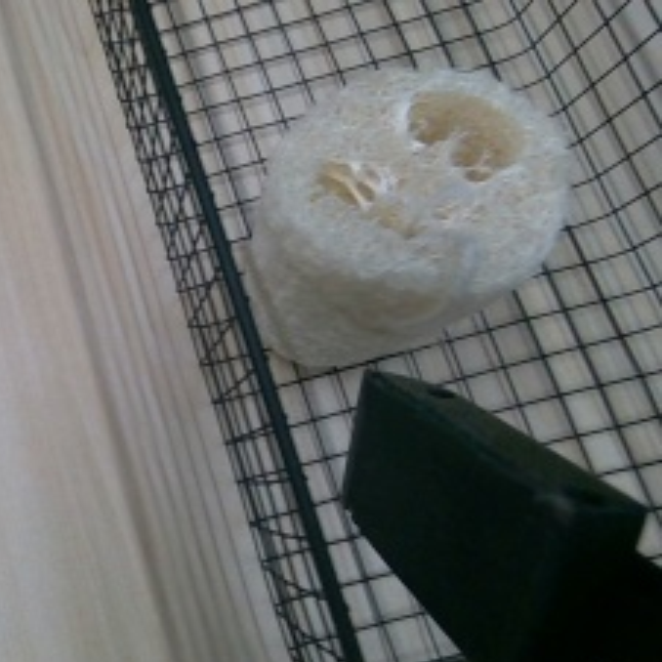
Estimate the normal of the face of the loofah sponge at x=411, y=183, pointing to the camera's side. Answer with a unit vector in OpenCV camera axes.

[0.18, -0.42, -0.89]

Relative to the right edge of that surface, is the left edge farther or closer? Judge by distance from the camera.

closer

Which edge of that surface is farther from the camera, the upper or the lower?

upper

